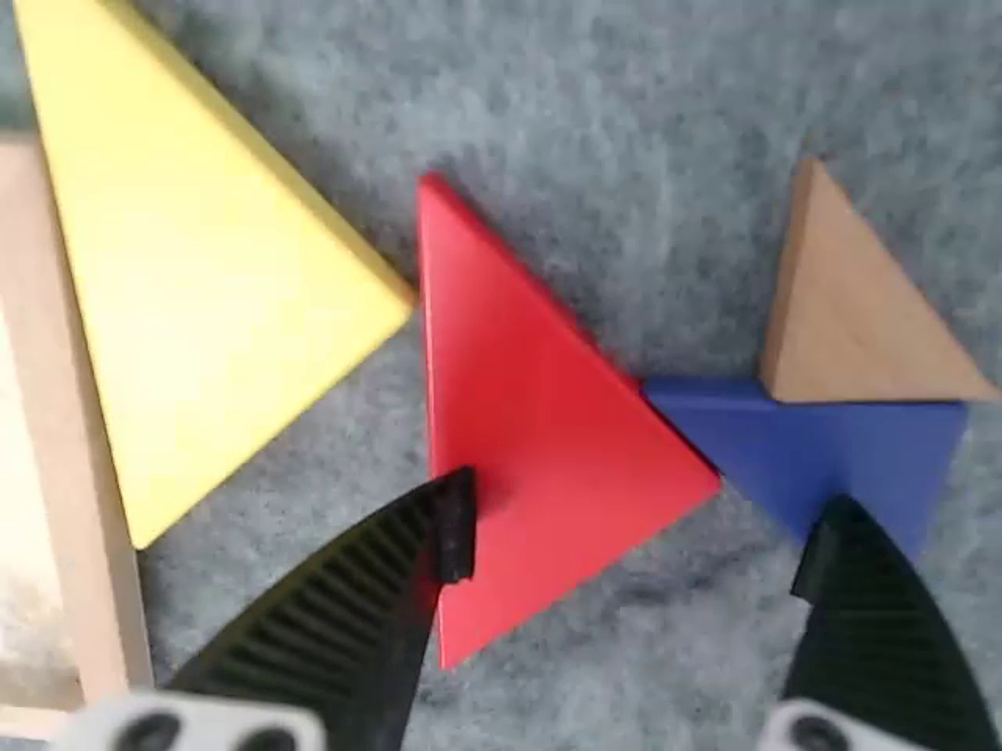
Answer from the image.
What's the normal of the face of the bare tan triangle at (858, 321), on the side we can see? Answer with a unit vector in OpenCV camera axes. x=-0.05, y=0.37, z=-0.93
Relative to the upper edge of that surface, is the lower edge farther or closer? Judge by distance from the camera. Farther.
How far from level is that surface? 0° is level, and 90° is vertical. 4°.
